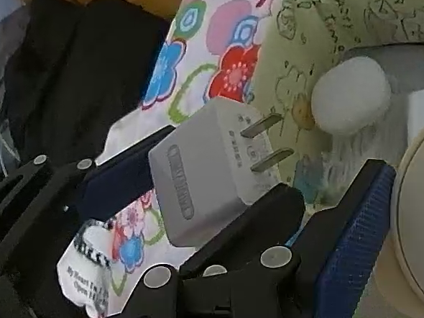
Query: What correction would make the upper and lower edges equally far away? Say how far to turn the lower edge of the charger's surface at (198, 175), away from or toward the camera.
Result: turn it 4° away from the camera
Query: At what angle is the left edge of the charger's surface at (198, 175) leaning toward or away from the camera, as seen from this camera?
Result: 48° away from the camera
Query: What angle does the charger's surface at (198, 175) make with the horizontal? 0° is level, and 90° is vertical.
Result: 13°
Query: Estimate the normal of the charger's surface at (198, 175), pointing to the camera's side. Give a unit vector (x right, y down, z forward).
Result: [-0.72, -0.08, -0.69]
